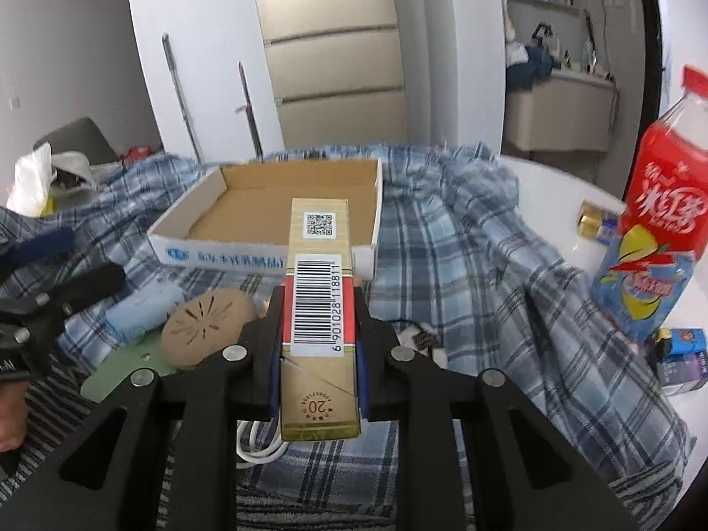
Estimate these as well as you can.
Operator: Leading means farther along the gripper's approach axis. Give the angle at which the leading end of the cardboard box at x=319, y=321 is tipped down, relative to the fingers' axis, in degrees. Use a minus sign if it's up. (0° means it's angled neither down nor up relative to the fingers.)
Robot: -38
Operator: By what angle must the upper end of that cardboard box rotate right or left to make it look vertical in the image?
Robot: 0 deg
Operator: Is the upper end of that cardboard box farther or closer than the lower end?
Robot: farther
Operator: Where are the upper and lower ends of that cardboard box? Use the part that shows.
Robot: x=318, y=198 and x=319, y=441
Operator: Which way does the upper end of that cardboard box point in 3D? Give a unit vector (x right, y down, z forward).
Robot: (-0.07, -0.88, 0.46)
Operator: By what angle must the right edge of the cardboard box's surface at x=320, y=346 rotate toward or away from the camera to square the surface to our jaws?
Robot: 0 deg
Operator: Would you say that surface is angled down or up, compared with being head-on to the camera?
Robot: up
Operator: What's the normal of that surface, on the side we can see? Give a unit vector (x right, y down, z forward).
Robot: (0.12, -0.46, -0.88)
